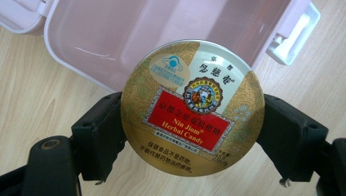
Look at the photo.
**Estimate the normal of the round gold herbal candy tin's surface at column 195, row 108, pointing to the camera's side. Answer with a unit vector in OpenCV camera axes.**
x=-0.04, y=0.26, z=-0.97

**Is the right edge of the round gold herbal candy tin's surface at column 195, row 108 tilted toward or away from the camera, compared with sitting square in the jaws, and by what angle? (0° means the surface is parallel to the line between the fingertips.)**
Toward by 2°

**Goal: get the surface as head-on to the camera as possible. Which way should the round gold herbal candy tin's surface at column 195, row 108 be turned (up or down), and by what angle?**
Turn it up by 18°

